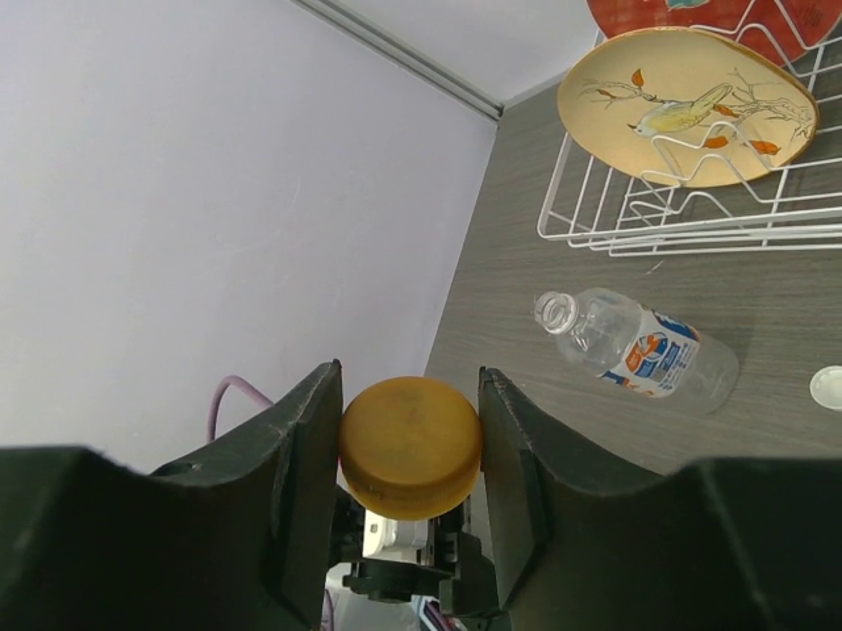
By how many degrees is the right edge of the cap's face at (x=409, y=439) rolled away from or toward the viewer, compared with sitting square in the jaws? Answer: away from the viewer by 1°
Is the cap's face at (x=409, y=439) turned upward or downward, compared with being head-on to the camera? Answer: upward
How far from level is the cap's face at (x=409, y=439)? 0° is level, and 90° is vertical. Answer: 59°
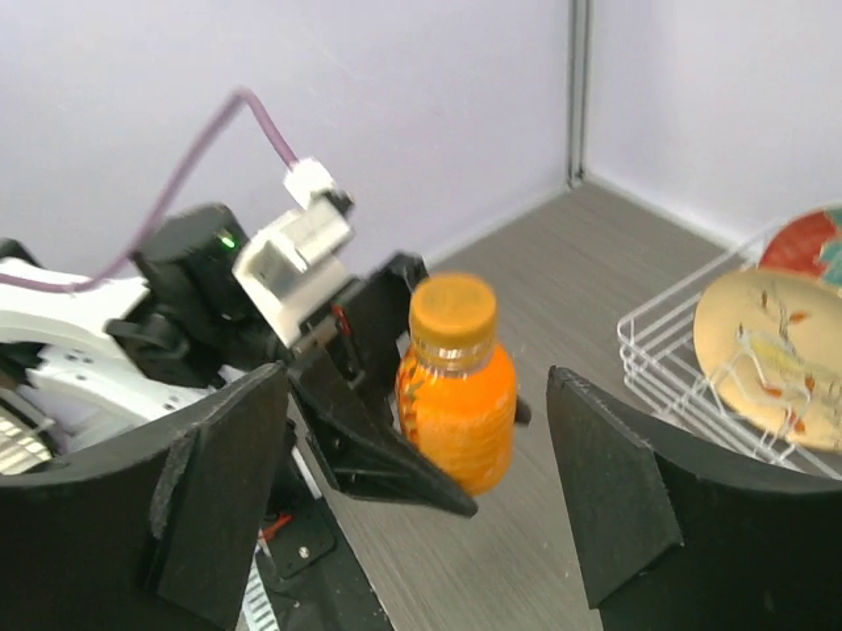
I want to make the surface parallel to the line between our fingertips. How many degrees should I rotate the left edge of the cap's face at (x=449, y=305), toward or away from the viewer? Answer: turn it toward the viewer by 2°
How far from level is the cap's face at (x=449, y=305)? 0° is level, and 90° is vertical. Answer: 9°
